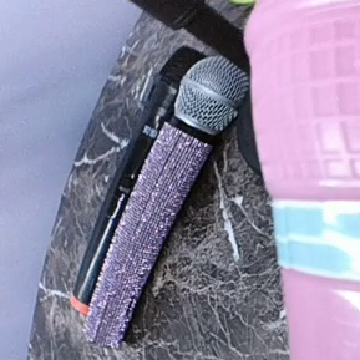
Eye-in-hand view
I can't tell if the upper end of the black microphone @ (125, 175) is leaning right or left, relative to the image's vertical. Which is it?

Right.

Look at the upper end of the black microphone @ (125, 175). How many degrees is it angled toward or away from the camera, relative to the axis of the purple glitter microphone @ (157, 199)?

Away by 1 deg.

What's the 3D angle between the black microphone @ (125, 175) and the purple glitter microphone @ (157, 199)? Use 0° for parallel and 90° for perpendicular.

1 deg.

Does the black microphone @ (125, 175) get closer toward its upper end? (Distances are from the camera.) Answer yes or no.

Yes.

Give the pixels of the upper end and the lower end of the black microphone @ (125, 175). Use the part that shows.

(192, 48) and (77, 311)

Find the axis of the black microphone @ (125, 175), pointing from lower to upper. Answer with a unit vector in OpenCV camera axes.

x=0.43, y=-0.88, z=-0.20

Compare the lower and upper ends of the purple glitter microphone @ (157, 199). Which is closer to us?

Upper.

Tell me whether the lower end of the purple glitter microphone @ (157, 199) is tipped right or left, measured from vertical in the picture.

Left.

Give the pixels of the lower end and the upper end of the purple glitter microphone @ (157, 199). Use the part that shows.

(103, 345) and (230, 61)

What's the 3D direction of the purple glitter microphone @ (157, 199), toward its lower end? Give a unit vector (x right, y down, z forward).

x=-0.42, y=0.88, z=0.22

